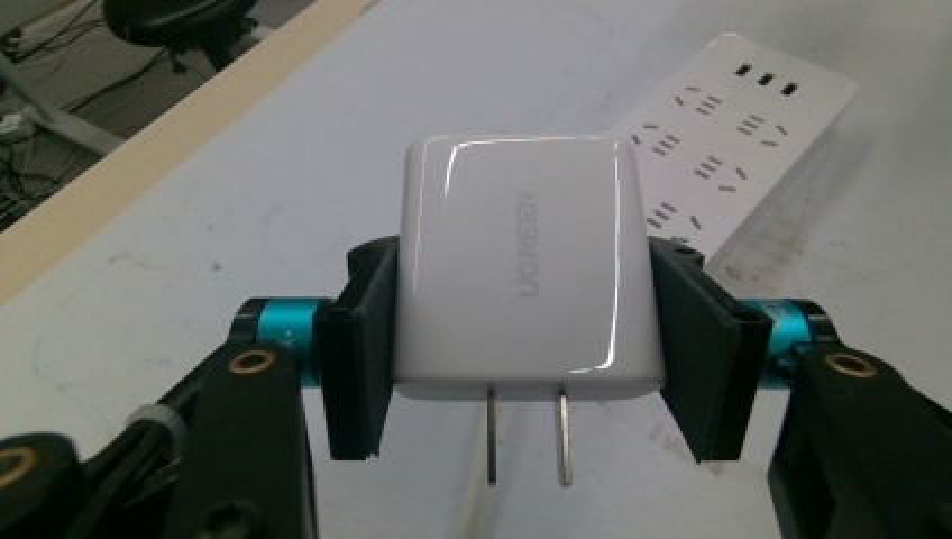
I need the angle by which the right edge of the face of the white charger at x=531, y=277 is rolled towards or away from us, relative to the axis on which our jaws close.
3 degrees towards

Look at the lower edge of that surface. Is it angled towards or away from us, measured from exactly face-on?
towards

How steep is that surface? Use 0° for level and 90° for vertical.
15 degrees

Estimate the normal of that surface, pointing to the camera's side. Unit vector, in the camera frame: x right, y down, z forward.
(-0.06, -0.35, -0.93)

